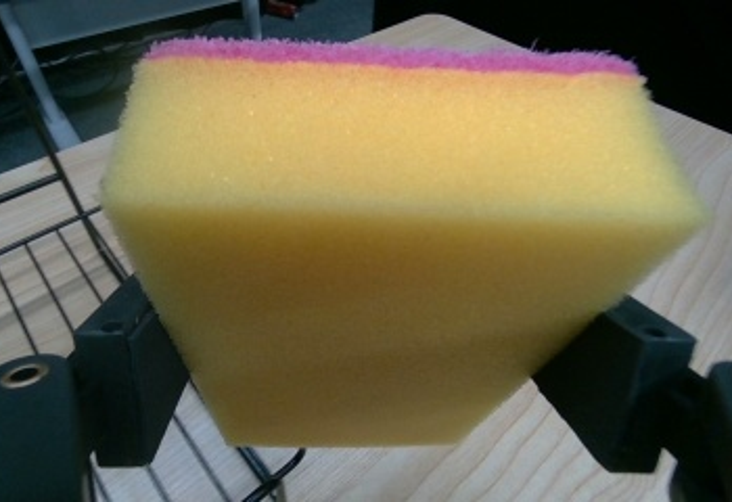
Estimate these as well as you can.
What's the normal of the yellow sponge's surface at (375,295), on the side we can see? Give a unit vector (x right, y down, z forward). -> x=0.07, y=0.81, z=-0.58
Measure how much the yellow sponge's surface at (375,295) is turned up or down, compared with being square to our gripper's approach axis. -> 37° down.
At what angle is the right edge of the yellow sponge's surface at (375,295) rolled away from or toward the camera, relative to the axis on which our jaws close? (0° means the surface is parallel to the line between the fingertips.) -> 0°.
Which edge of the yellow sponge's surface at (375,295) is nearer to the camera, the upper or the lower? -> The upper edge.
